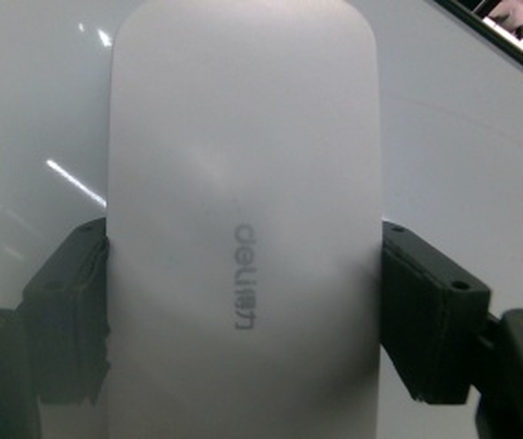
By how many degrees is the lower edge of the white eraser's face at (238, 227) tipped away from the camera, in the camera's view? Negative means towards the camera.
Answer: -1
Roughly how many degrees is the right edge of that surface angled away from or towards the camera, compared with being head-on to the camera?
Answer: away by 5 deg
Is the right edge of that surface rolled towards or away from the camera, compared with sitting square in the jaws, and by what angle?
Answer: towards by 1 deg
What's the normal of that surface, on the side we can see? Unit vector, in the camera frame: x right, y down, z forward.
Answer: (0.14, -0.04, -0.99)
